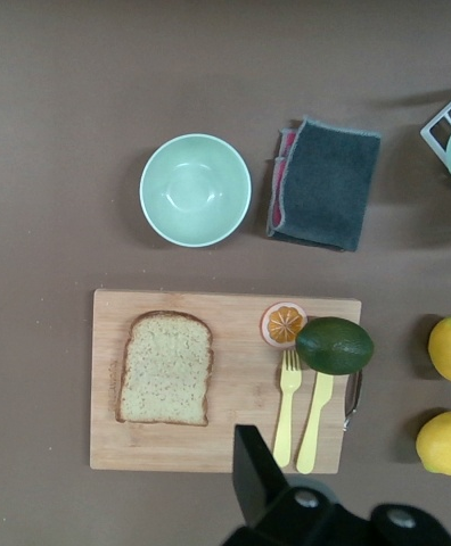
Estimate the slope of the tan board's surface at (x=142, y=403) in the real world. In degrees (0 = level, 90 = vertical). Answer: 0 degrees.
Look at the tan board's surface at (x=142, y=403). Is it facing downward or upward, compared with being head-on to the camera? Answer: Downward.
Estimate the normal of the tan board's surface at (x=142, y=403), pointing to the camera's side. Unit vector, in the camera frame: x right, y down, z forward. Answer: x=0.22, y=0.18, z=-0.96
